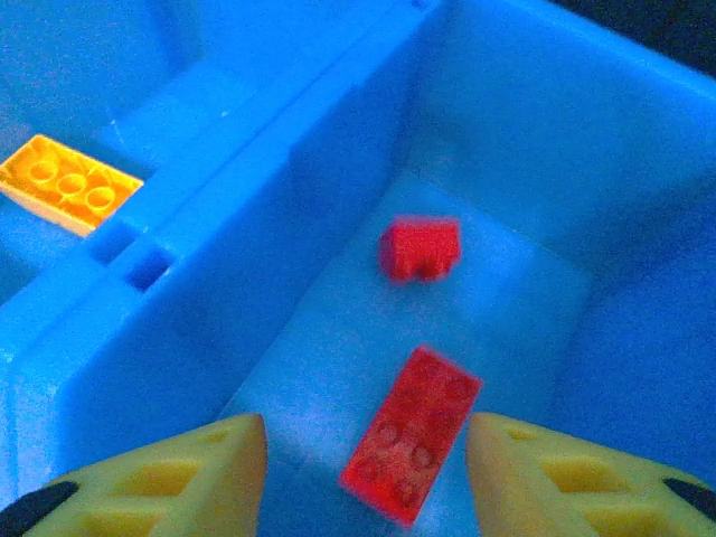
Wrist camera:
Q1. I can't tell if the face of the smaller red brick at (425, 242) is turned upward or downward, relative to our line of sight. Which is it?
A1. up

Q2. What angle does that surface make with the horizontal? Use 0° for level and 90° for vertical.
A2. 5°

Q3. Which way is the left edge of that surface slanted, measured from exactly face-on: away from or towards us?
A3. towards

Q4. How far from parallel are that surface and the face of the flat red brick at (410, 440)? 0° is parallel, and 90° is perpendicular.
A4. 8°

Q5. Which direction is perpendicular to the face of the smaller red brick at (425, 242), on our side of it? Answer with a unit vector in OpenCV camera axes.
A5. (0.13, -0.37, -0.92)

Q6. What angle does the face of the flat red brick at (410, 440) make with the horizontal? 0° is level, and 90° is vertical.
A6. 4°

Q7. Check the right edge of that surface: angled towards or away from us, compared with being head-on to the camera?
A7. away

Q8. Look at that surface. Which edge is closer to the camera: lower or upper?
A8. lower

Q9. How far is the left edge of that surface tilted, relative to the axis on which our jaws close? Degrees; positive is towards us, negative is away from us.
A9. 5

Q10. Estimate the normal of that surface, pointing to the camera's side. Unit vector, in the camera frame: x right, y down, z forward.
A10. (0.07, -0.49, -0.87)

